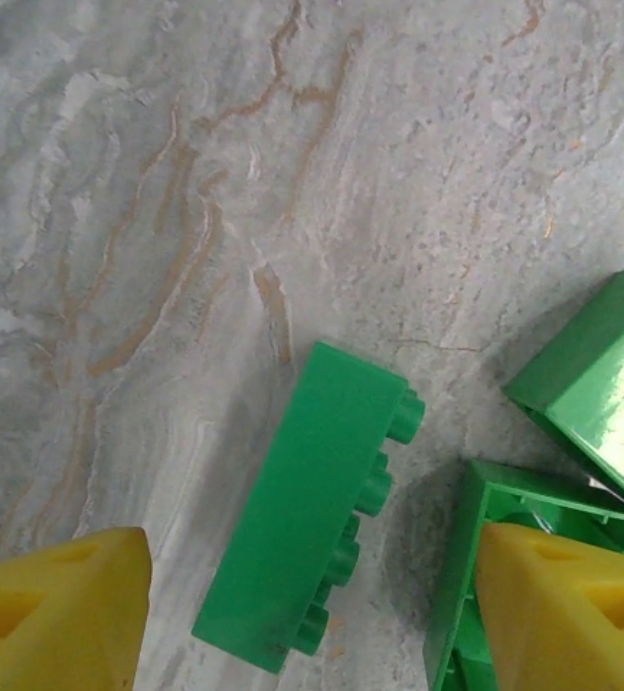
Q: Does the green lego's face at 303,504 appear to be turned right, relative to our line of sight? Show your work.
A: Normal (right, down, forward): (-0.13, 0.00, -0.99)
Result: No.
